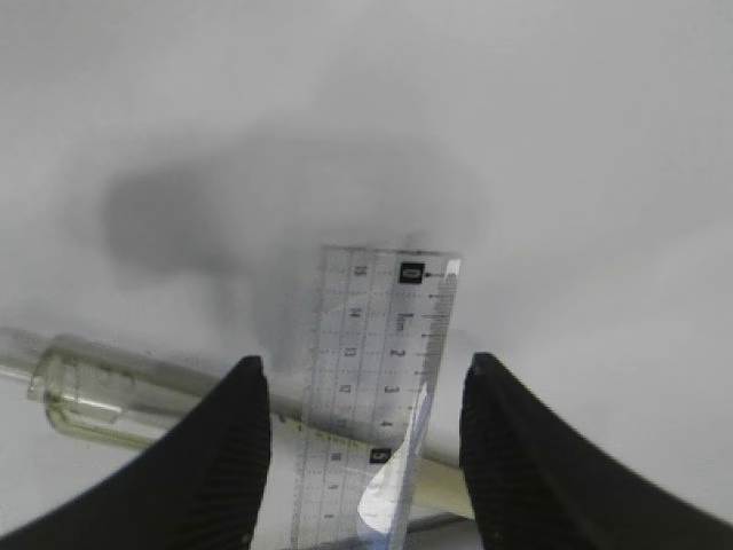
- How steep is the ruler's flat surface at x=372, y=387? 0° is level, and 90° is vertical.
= 7°
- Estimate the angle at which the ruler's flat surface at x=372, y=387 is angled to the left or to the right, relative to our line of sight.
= 2° to the right
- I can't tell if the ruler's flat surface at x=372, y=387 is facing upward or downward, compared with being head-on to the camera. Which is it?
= Downward
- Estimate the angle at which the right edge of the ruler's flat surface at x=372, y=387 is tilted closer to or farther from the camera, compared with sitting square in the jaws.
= 1° closer to the camera
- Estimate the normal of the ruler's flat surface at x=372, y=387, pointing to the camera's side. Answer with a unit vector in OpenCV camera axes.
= x=0.01, y=0.44, z=-0.90
